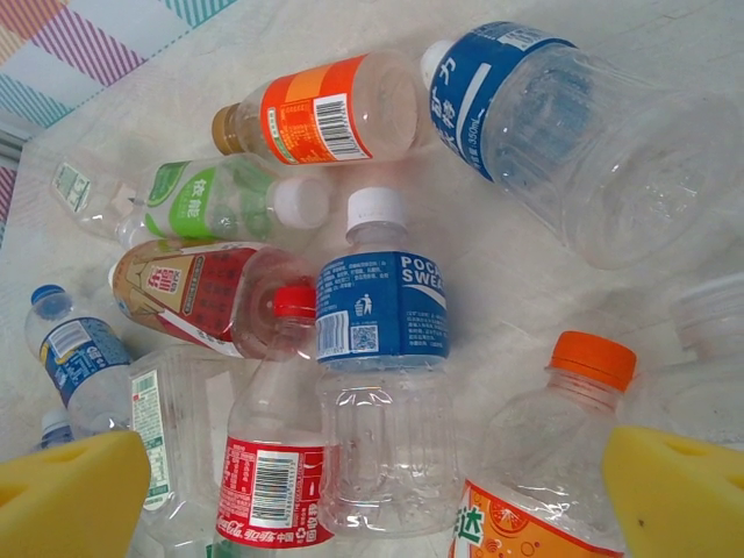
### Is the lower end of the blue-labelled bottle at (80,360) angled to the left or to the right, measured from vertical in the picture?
right

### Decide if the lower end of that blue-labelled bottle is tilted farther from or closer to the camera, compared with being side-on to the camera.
closer

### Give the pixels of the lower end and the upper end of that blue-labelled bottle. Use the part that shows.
(121,431) and (38,287)

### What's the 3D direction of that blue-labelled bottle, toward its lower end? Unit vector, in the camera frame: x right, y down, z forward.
x=0.69, y=0.44, z=-0.58

